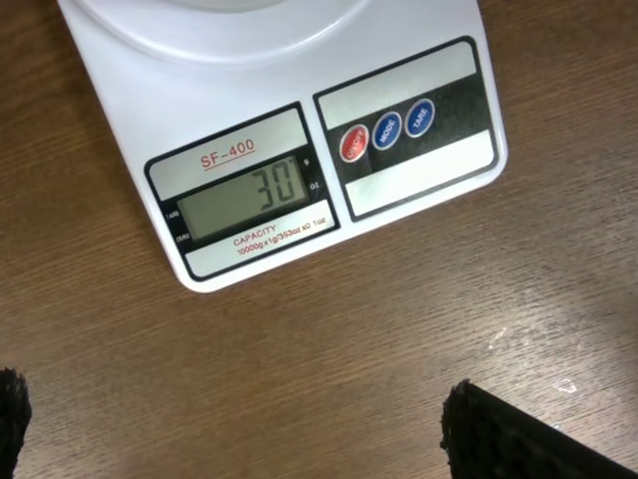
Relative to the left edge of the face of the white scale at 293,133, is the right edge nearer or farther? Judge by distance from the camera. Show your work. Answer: Normal (right, down, forward): x=0.23, y=0.24, z=-0.94
Result: farther
